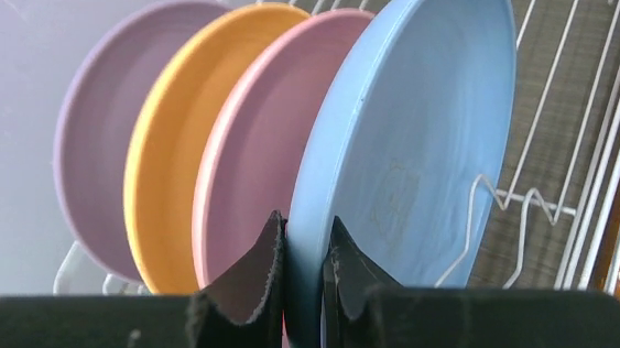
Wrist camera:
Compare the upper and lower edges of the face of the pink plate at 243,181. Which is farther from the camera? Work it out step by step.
Normal (right, down, forward): x=0.84, y=0.17, z=-0.52
Result: lower
